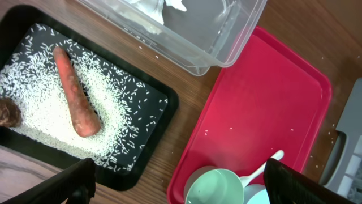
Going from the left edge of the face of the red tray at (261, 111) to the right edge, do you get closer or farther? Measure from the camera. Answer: farther
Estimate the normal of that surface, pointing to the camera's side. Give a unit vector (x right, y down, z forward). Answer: (0.28, 0.04, -0.96)
